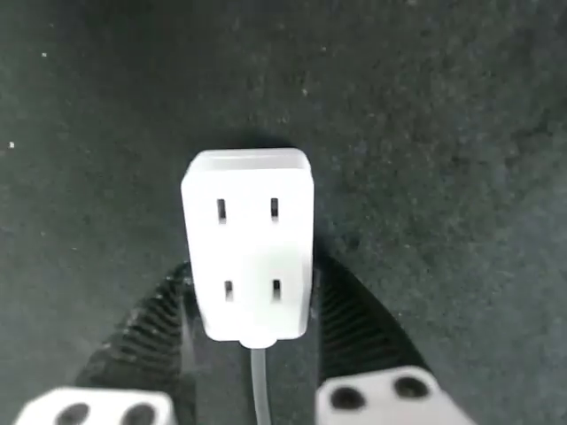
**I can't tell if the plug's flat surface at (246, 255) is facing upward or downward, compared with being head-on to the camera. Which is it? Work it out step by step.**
Normal (right, down, forward): [-0.02, 0.46, -0.89]
Result: down

